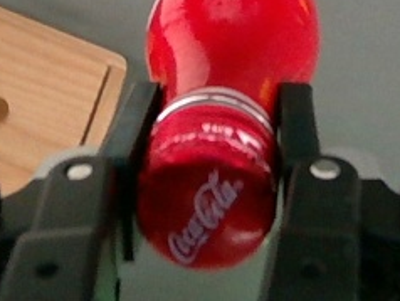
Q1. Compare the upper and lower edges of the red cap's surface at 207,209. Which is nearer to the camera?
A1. Upper

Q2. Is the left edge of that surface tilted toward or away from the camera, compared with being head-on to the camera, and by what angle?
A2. 0 degrees

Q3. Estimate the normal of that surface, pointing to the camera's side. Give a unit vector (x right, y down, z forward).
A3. x=-0.02, y=0.51, z=-0.86

